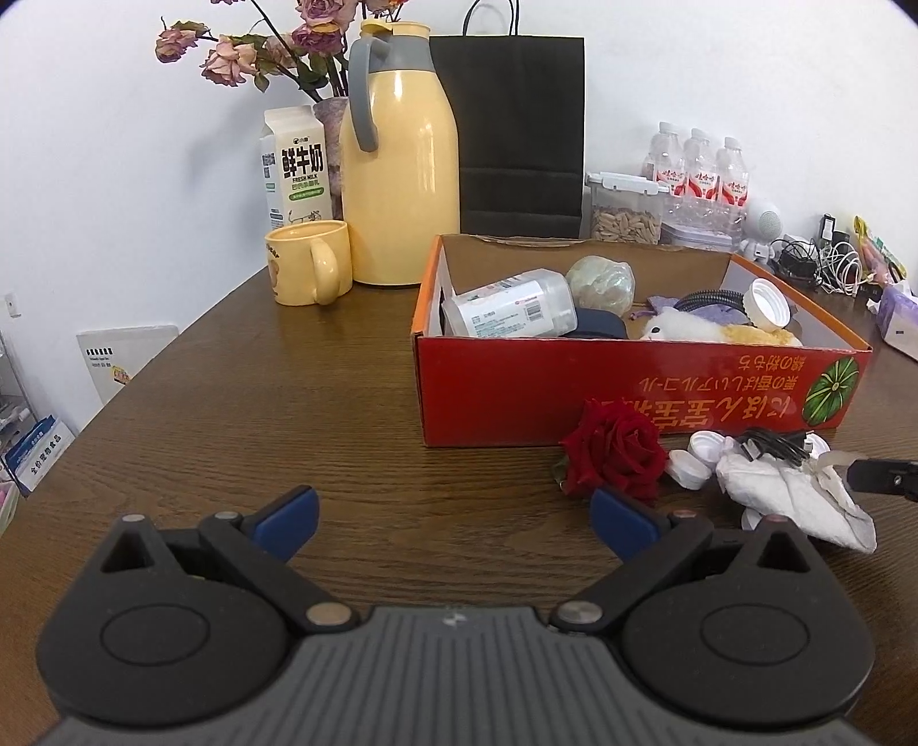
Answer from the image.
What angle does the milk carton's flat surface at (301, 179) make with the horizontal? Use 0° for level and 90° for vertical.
88°.

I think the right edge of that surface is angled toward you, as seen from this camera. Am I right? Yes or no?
No.

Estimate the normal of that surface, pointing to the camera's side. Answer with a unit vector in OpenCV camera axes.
x=0.65, y=0.36, z=-0.67

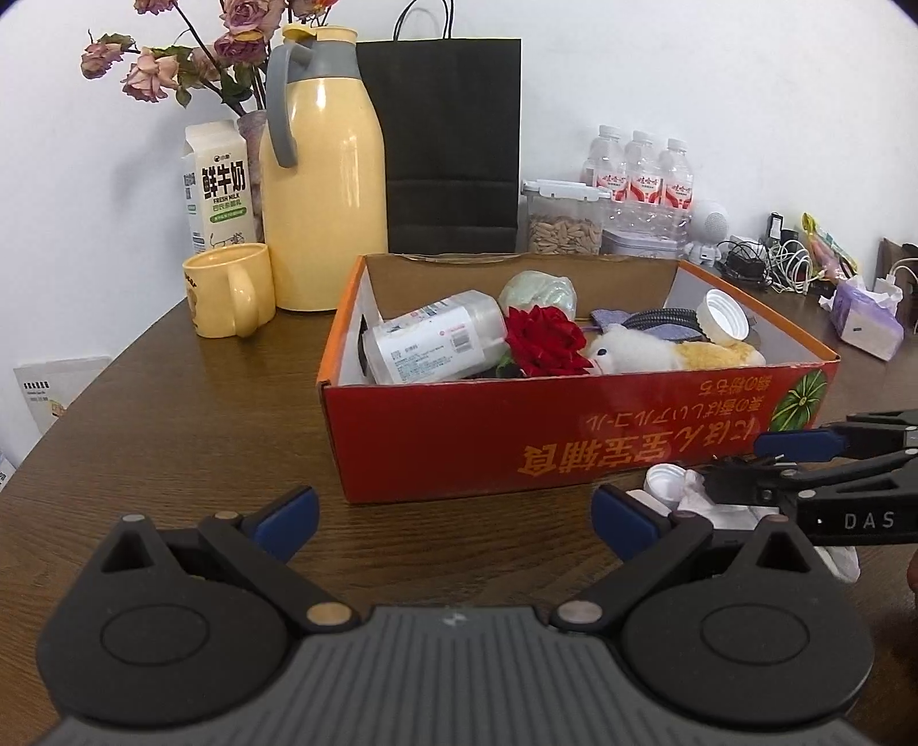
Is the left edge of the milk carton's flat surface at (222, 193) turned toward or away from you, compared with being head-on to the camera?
Toward.

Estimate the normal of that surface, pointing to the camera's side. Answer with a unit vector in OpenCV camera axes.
x=0.75, y=0.32, z=-0.58

